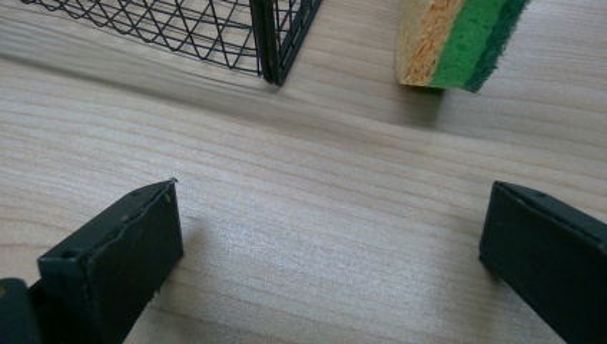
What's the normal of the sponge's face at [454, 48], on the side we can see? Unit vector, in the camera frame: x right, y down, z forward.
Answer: (-0.21, 0.68, -0.70)
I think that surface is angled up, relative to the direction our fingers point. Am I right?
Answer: no
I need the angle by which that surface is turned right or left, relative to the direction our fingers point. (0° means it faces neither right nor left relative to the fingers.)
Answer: left by 14 degrees
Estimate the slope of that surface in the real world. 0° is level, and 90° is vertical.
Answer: 72 degrees
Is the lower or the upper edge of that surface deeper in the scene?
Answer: lower
